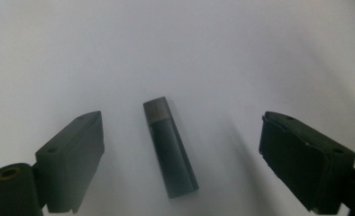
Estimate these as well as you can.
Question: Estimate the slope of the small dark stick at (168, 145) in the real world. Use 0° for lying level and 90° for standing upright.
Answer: 1 deg

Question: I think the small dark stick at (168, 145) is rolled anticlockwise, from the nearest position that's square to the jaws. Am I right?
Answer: yes

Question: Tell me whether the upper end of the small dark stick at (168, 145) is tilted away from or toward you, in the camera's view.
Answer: away

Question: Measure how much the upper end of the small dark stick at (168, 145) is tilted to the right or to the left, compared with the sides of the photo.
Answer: 18 deg left

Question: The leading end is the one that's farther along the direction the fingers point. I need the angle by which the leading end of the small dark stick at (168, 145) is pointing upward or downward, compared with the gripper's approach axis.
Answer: 53 deg up

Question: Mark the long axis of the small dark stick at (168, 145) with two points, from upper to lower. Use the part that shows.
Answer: (153, 99) and (184, 194)

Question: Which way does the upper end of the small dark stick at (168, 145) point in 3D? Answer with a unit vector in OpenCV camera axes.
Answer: (-0.33, -0.90, 0.29)

